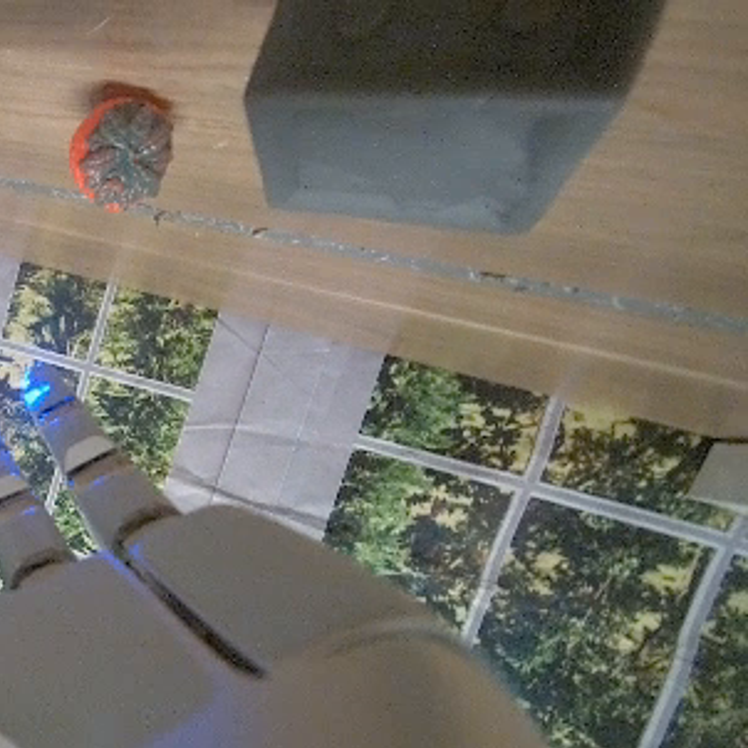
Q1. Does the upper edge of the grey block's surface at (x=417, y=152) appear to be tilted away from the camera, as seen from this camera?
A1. No

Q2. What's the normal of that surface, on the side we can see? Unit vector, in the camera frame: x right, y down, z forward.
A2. (-0.30, 0.93, -0.19)

